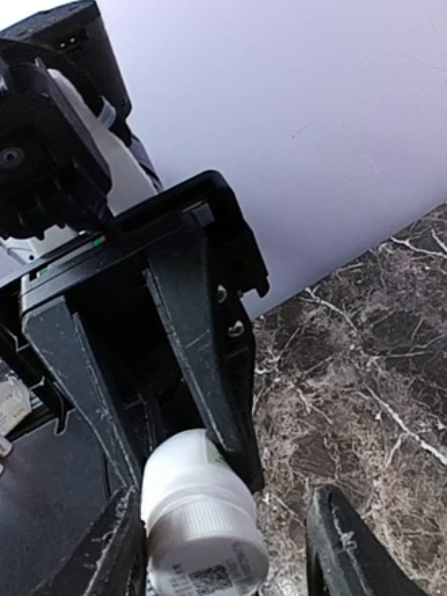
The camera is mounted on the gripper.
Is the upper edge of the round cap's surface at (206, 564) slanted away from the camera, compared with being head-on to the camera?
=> No.
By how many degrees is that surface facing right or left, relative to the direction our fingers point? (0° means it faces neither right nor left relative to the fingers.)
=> Right by 11 deg.
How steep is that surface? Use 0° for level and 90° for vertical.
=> 75 deg.
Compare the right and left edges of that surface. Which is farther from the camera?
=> Right.
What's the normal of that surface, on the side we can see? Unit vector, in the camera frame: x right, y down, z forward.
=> [0.17, 0.12, -0.98]
